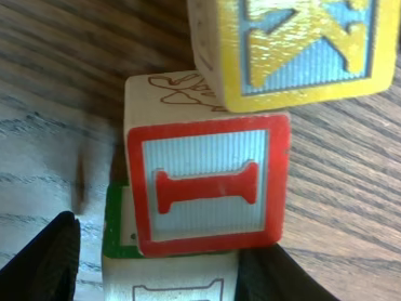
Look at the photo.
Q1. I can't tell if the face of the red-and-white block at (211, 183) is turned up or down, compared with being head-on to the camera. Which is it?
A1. Down.

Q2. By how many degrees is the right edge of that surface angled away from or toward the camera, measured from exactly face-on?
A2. 12 degrees away.

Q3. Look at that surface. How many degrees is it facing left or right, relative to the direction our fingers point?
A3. 1 degree right.

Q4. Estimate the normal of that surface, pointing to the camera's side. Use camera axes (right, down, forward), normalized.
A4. [0.16, 0.43, -0.89]

